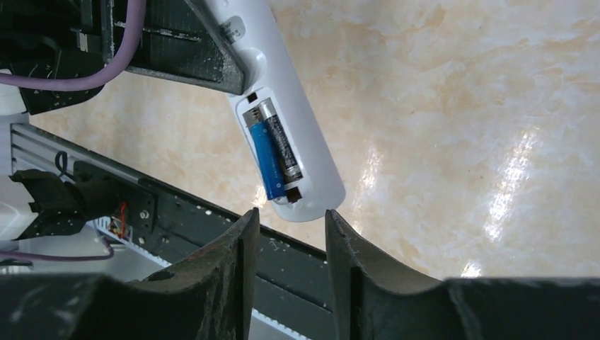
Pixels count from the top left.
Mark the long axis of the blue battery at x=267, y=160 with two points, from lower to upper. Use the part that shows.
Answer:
x=278, y=198 and x=256, y=122
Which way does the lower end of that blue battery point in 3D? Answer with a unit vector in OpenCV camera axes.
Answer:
x=0.28, y=0.95, z=-0.09
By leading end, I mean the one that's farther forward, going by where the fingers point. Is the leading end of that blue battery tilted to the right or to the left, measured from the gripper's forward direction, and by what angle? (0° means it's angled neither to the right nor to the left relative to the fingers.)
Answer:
20° left
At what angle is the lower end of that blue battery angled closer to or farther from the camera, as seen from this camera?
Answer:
9° closer
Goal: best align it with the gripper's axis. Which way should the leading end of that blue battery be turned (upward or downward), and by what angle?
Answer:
turn it 35° down
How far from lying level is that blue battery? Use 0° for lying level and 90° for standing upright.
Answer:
7°
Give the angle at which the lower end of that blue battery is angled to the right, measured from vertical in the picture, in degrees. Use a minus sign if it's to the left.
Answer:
16
